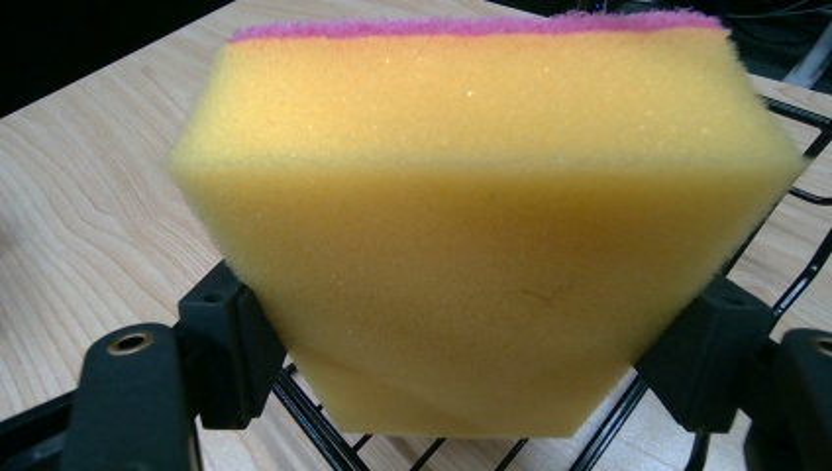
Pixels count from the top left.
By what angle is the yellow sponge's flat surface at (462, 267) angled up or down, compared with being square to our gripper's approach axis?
down by 33 deg
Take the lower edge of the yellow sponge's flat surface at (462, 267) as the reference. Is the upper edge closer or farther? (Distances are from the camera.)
closer
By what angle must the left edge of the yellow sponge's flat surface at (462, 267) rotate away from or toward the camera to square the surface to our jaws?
turn it toward the camera by 4 deg
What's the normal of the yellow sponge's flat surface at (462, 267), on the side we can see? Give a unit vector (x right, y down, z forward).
(-0.07, 0.77, -0.63)
